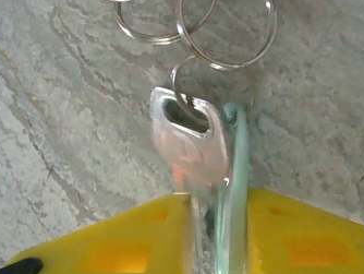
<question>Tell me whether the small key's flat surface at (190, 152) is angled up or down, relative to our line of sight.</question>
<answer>down</answer>
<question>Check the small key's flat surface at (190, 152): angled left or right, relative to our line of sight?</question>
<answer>left</answer>
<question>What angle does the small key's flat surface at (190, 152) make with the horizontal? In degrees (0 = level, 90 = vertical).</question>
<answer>25 deg</answer>
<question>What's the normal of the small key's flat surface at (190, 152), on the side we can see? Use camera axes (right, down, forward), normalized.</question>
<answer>[-0.68, 0.37, -0.63]</answer>
